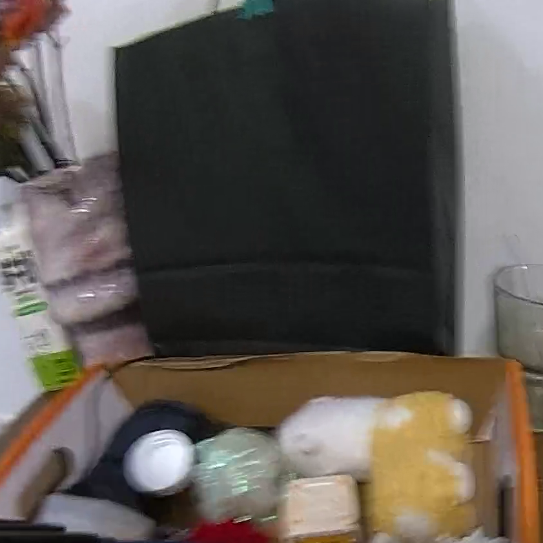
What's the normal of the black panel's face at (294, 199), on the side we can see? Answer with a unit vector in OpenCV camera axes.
(-0.48, 0.30, -0.82)
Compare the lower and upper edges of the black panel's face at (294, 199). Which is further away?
Lower
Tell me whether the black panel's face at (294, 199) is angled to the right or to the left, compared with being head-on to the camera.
Left
